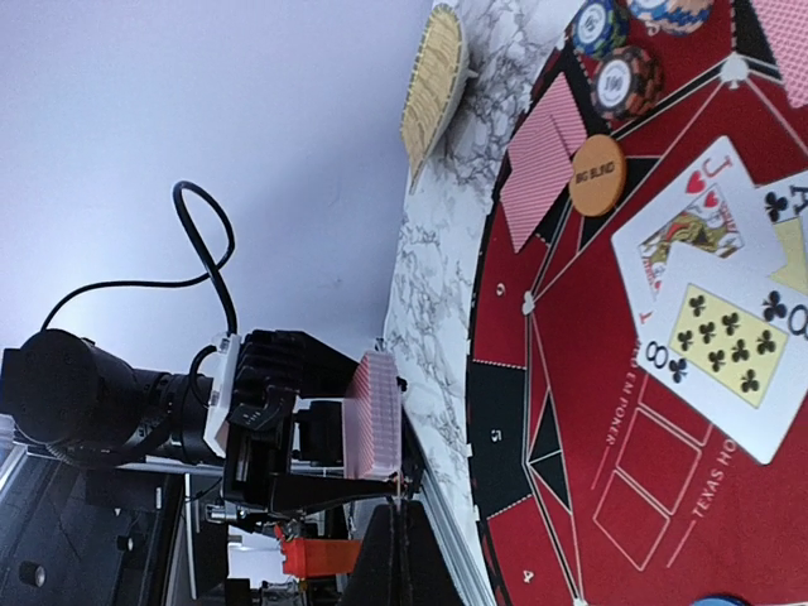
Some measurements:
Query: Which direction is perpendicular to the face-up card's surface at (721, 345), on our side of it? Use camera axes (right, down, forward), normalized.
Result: [-0.96, -0.06, -0.27]
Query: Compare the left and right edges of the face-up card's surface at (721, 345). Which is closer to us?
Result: Right
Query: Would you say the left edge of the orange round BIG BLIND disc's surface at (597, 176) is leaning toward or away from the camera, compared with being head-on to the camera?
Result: Away
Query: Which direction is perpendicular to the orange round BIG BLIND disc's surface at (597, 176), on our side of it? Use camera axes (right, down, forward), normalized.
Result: [-0.96, -0.04, -0.28]
